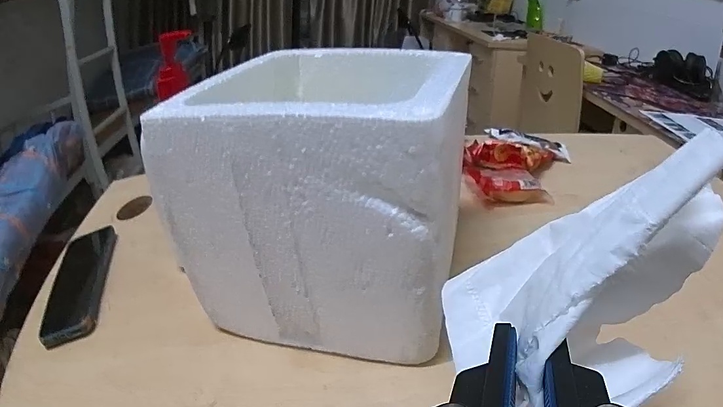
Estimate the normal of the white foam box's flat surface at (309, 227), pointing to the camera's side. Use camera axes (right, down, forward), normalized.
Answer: (-0.30, 0.51, -0.81)
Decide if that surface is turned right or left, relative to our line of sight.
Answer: left
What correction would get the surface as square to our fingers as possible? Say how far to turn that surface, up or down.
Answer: turn it 19° up
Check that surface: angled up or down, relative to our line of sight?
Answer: down
